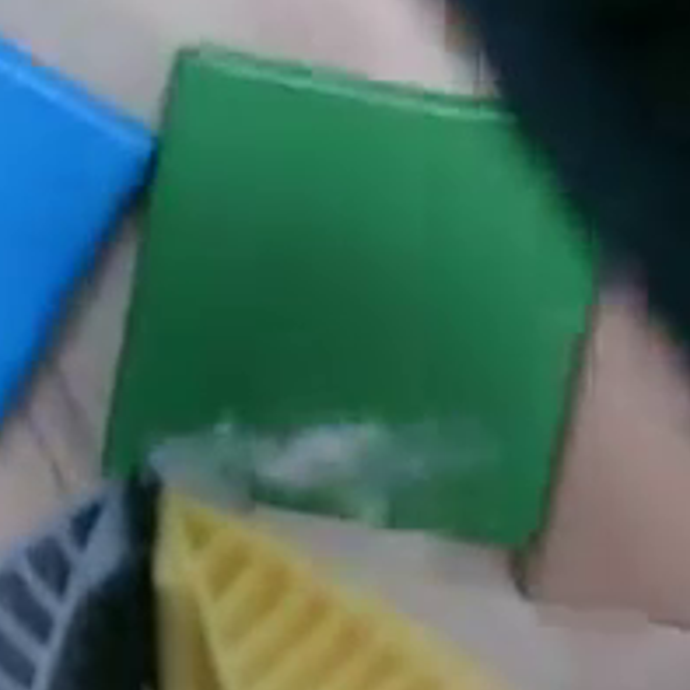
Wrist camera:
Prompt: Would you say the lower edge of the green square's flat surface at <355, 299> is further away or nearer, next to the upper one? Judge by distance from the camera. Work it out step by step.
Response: Normal (right, down, forward): (0.07, 0.26, -0.96)
Result: further away

